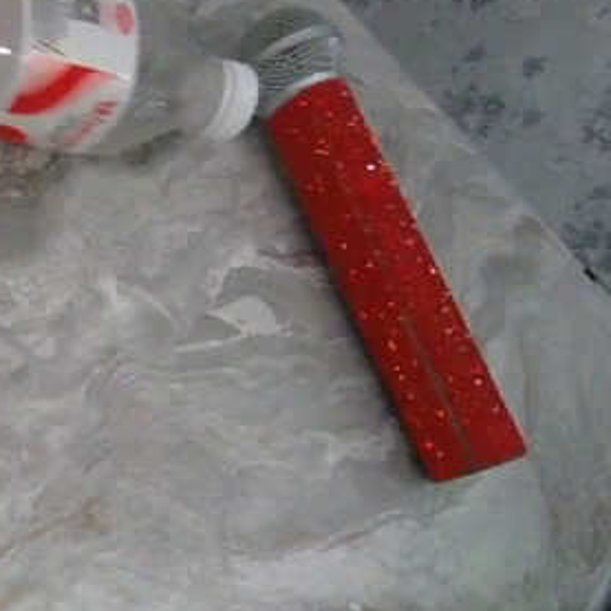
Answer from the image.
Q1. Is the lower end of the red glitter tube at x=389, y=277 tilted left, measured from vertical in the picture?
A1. No

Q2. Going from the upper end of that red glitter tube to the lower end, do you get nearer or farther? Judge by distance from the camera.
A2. Nearer

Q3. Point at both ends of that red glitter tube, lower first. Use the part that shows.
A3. x=481, y=470 and x=299, y=91

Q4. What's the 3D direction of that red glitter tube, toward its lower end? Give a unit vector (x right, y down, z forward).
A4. (0.40, 0.90, -0.16)

